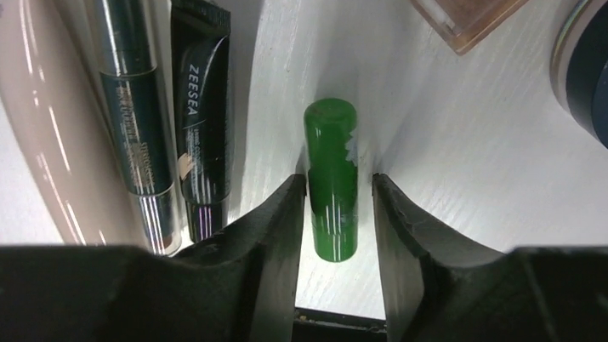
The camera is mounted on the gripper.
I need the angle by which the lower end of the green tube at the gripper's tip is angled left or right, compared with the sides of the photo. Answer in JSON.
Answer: {"direction": "right", "degrees": 2}
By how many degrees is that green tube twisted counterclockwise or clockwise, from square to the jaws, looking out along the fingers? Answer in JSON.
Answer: {"direction": "counterclockwise", "degrees": 1}
